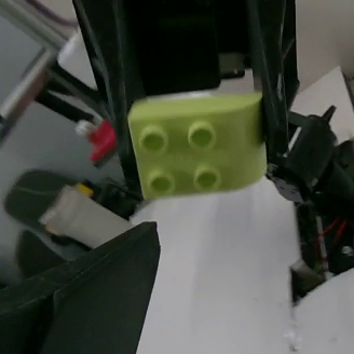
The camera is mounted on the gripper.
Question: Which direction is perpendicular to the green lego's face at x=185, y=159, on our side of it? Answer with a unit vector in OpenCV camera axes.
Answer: [-0.03, 0.40, -0.92]

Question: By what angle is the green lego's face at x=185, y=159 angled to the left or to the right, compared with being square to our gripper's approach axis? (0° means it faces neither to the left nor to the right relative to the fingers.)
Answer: To the right by 12 degrees

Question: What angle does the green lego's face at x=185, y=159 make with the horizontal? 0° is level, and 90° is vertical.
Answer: 81 degrees

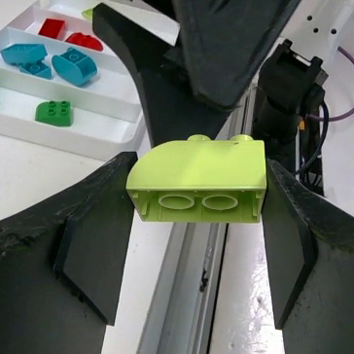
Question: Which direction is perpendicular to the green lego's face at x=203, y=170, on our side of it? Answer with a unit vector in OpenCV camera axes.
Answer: [-0.14, -0.47, -0.87]

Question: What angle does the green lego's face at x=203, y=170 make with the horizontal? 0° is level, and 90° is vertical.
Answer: 18 degrees

